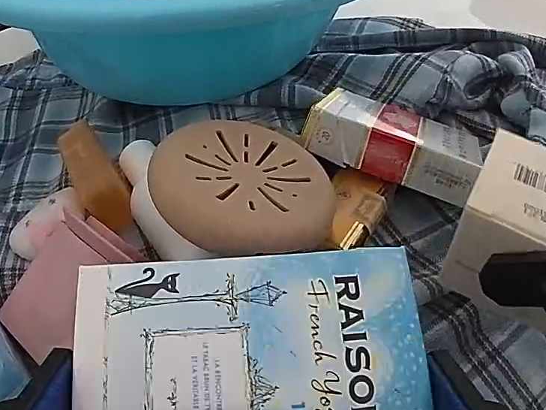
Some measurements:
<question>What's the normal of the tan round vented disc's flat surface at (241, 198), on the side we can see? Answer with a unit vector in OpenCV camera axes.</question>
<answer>(0.29, -0.73, -0.62)</answer>
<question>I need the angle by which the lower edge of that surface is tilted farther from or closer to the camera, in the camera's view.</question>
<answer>Closer to the camera by 50 degrees</answer>
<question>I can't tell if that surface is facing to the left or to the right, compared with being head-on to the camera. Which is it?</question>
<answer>To the right</answer>
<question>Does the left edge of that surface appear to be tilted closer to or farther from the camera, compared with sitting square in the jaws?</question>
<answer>Closer to the camera</answer>
